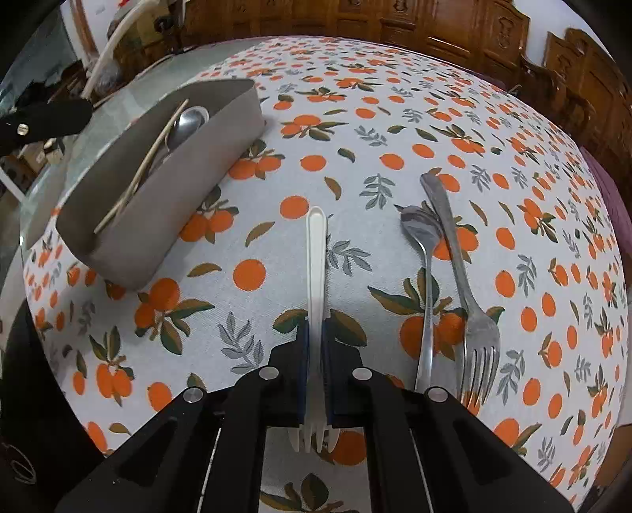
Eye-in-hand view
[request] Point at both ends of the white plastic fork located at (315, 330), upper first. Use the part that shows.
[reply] (316, 206) and (314, 452)
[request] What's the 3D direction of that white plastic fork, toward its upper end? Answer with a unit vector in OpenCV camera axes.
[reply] (0.00, -0.87, 0.49)
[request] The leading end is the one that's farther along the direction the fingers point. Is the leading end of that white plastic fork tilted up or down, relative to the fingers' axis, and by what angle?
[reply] Up by 48 degrees.
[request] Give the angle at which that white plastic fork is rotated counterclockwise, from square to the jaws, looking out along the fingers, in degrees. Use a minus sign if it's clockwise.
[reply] 0
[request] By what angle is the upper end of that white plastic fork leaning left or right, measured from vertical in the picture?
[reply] 0 degrees.
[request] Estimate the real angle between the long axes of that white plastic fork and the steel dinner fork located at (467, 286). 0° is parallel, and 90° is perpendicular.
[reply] 3 degrees.
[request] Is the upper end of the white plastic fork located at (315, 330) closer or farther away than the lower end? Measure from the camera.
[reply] Farther away.
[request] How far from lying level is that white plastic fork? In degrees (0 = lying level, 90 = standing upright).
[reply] 2 degrees.
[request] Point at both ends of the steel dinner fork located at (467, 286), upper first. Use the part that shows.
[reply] (426, 173) and (484, 404)
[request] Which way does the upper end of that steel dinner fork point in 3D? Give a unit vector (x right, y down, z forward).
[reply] (0.01, -0.84, 0.54)
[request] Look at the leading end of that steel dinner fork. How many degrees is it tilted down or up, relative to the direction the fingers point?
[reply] Up by 45 degrees.
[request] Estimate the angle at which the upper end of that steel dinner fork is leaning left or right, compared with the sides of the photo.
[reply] Left by 14 degrees.
